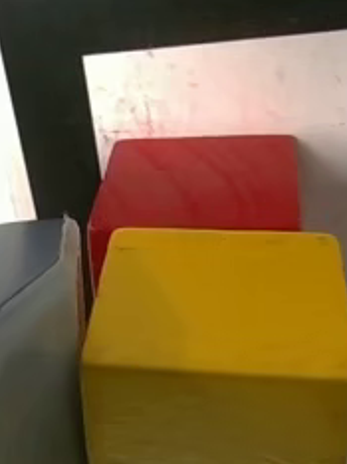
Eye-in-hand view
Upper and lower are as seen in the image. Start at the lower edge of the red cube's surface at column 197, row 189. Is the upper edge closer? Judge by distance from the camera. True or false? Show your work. Normal (right, down, forward): x=-0.05, y=-0.83, z=-0.56
Result: False.
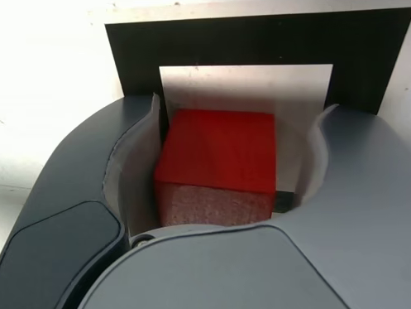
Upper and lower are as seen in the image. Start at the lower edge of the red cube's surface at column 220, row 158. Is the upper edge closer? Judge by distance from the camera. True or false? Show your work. Normal (right, down, forward): x=-0.03, y=-0.62, z=-0.78
Result: False.
